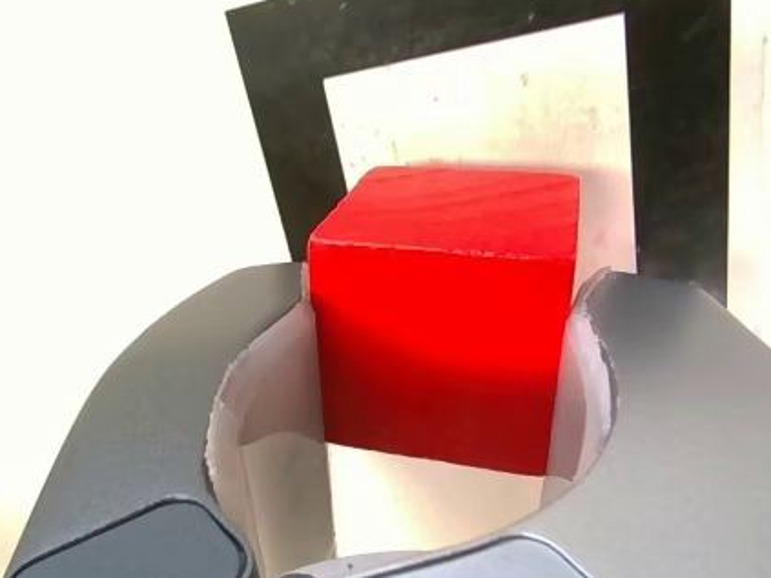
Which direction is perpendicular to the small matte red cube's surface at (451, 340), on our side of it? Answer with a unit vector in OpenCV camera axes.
x=-0.19, y=0.30, z=-0.94

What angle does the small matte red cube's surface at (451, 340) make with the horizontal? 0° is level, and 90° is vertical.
8°

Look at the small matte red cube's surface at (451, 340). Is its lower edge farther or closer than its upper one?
farther

